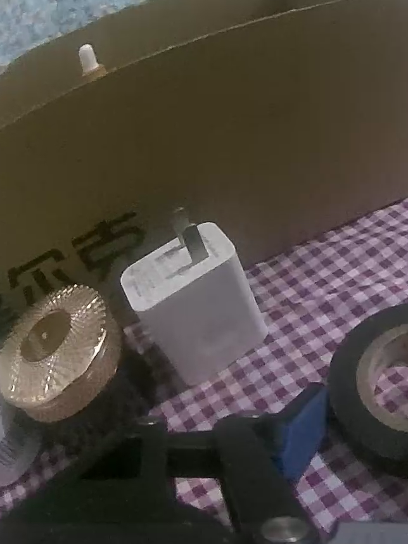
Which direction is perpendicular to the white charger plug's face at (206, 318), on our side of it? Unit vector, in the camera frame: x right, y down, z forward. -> (0.32, 0.50, -0.80)
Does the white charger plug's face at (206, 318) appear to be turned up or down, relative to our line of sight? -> Down.
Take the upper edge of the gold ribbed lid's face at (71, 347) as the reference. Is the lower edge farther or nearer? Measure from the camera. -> Nearer.
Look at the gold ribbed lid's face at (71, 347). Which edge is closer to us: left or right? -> Right.
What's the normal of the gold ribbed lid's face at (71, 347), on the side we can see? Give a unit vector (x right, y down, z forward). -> (-0.33, -0.67, -0.67)
